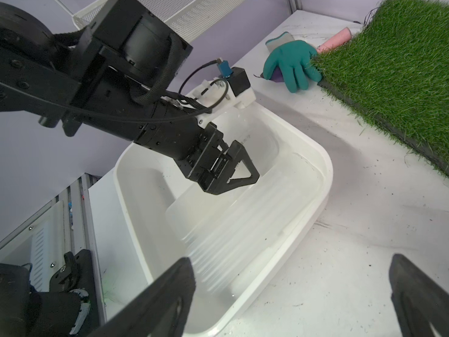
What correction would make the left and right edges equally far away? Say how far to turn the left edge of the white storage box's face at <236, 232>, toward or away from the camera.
turn it 32 deg toward the camera
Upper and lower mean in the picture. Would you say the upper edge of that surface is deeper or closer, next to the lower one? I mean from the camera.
deeper
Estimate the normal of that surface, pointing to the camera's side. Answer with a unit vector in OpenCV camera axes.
x=-0.56, y=-0.41, z=-0.72
